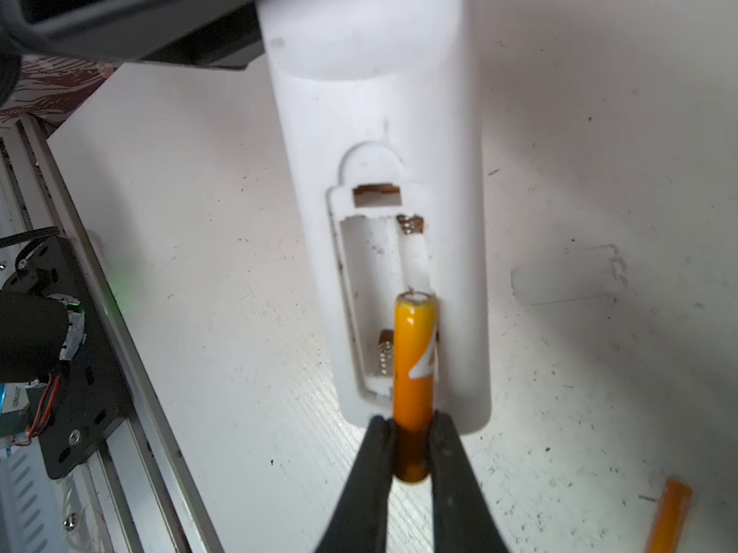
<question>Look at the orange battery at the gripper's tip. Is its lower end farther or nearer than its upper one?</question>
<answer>farther</answer>
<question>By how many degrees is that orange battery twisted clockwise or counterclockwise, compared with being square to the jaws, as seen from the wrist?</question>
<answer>clockwise by 3 deg</answer>
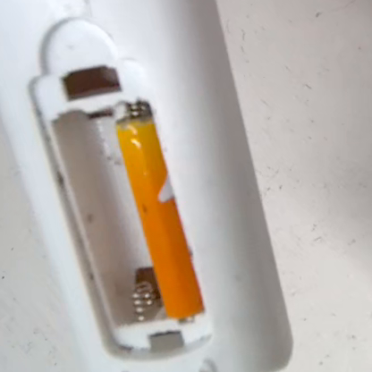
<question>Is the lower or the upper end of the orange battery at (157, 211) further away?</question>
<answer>the lower end</answer>
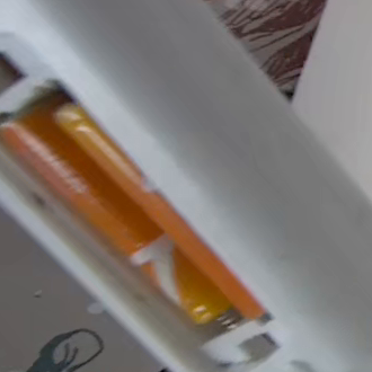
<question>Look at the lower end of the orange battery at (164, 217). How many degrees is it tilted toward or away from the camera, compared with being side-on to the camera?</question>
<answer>away from the camera by 5 deg</answer>
